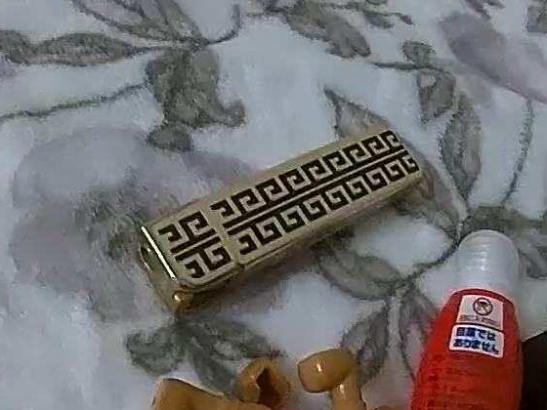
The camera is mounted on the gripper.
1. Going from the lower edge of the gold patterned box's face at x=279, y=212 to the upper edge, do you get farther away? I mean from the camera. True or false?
true
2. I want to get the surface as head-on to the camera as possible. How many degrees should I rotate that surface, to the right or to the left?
turn it 20° left
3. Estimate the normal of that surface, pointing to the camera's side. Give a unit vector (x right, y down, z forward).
x=0.29, y=-0.48, z=-0.83
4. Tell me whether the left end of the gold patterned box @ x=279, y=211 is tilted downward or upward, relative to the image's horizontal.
down
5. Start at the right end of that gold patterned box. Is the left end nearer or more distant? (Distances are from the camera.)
nearer
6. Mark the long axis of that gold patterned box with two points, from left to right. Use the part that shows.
x=149, y=277 and x=412, y=148
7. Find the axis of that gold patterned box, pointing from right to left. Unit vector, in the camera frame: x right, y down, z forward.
x=-0.78, y=0.38, z=-0.49
